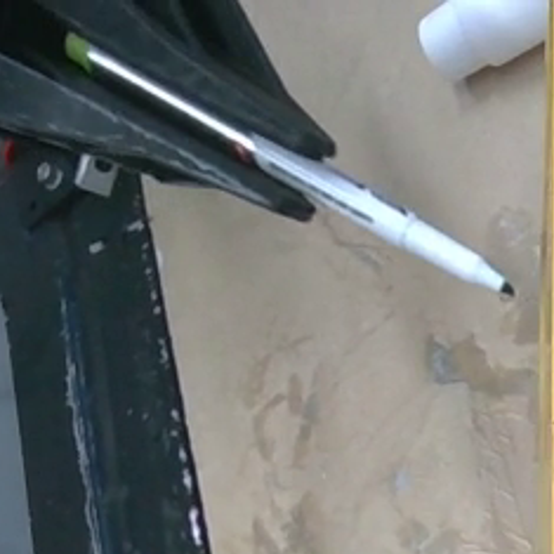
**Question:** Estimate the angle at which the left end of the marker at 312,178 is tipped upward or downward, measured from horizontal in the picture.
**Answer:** Upward by 29 degrees.

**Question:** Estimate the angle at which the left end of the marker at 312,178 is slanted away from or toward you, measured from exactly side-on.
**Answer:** Away from me by 14 degrees.

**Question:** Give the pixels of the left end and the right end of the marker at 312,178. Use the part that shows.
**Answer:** 65,41 and 514,291

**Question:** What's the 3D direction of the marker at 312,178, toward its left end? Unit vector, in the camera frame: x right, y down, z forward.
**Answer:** [-0.87, -0.44, 0.22]

